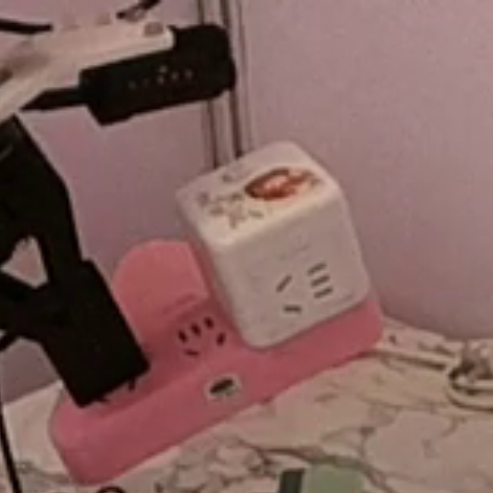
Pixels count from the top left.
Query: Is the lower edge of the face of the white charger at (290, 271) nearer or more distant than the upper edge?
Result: More distant.
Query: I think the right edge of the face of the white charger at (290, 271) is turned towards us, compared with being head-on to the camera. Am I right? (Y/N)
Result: N
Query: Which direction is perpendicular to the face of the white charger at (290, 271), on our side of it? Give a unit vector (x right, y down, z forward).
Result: (0.35, 0.38, -0.86)
